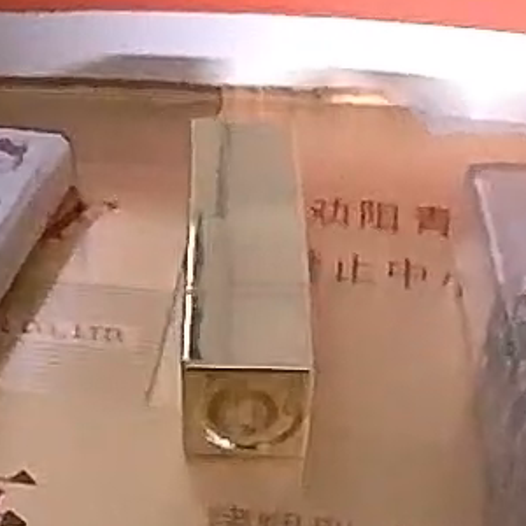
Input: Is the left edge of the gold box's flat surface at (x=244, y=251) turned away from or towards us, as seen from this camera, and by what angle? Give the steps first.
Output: Normal (right, down, forward): [-0.02, -0.75, -0.66]
Result: 3 deg away from us.
